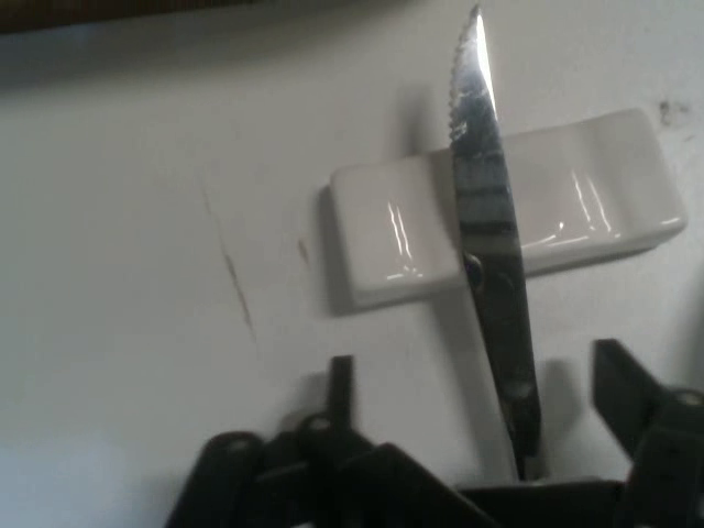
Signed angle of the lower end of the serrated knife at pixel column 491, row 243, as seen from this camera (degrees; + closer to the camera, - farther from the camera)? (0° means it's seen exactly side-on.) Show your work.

Ends: lower column 531, row 477; upper column 455, row 10
Axis, upper to lower (right, down, forward): x=0.16, y=0.99, z=0.02
Result: -2

